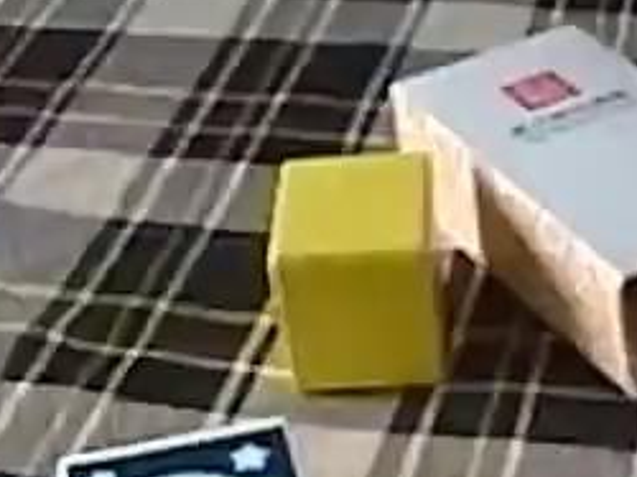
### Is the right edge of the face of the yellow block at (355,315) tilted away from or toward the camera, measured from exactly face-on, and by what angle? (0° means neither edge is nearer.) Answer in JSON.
{"direction": "toward", "degrees": 4}

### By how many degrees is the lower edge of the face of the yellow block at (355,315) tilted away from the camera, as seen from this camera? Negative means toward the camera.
35

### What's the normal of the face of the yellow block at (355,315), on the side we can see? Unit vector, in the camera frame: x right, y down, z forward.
(-0.08, 0.53, -0.84)

